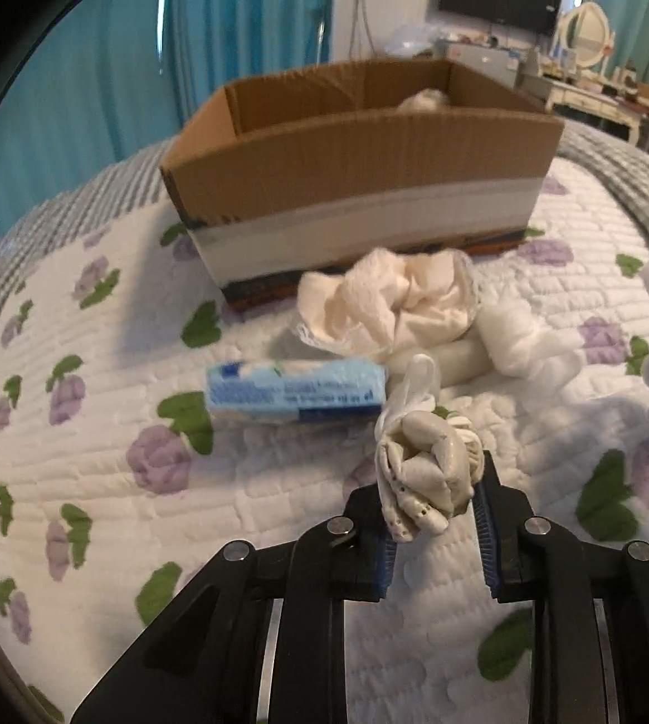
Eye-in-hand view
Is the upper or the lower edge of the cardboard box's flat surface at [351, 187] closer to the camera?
upper
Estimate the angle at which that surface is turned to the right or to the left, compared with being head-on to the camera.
right by 13°
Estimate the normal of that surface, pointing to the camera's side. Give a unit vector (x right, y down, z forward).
(0.21, 0.80, -0.56)
